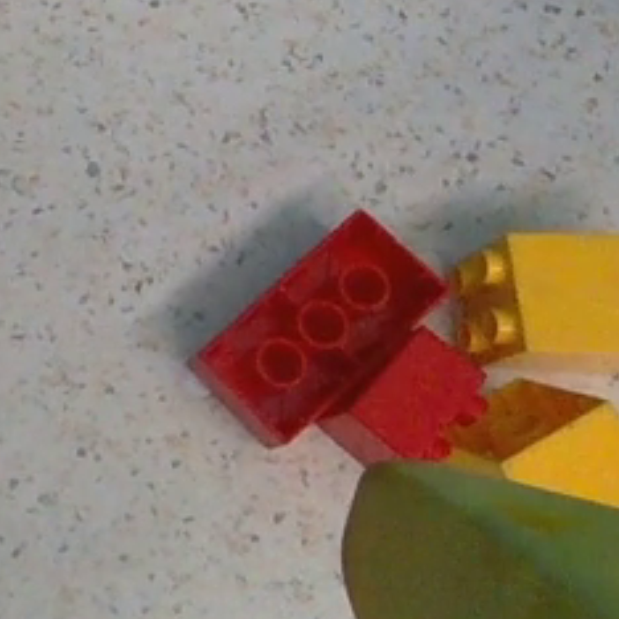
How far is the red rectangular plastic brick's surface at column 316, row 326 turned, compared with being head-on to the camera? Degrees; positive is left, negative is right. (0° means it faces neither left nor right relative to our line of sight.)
-15
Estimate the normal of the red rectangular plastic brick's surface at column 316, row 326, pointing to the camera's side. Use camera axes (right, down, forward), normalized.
x=0.25, y=-0.20, z=-0.95
